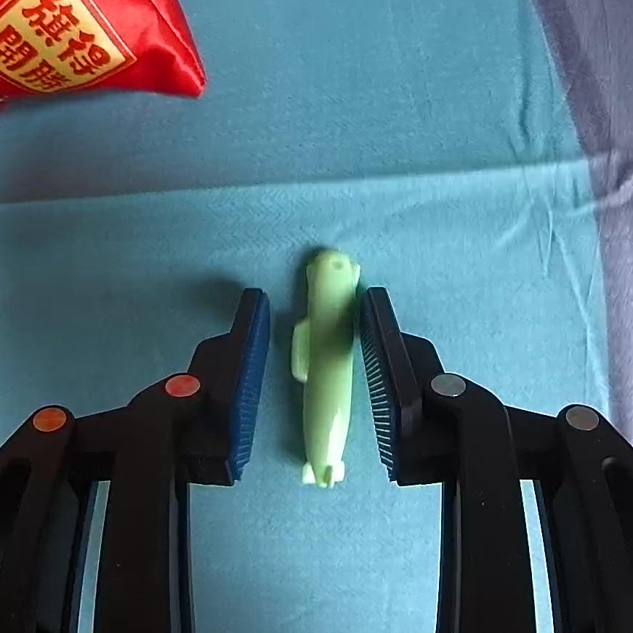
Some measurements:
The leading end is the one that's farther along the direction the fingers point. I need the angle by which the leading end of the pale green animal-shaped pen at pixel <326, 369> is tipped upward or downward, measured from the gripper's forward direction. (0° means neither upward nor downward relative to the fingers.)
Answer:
Upward by 56 degrees.
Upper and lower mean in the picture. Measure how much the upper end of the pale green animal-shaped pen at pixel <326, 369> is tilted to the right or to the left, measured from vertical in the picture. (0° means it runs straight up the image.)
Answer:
To the right by 3 degrees.
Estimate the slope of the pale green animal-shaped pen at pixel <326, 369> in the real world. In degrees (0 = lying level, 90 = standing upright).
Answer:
1 degree.
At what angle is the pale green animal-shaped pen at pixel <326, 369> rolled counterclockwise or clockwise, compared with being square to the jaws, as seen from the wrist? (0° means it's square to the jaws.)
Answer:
Clockwise by 3 degrees.
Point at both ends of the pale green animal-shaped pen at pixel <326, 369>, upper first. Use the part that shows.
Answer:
<332, 251> and <319, 486>
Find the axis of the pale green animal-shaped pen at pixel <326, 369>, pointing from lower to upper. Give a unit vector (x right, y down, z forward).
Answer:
x=0.05, y=-1.00, z=0.04
